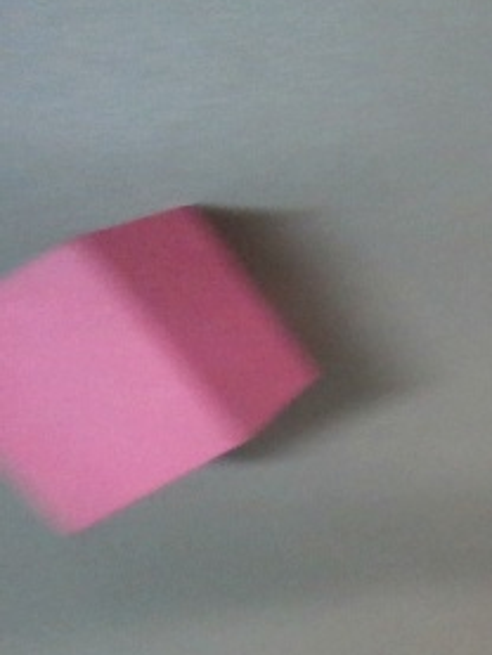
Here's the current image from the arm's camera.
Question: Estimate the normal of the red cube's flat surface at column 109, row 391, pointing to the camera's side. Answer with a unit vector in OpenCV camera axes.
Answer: [-0.42, 0.26, -0.87]

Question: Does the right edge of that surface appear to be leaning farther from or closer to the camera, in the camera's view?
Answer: closer

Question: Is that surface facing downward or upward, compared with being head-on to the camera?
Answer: down

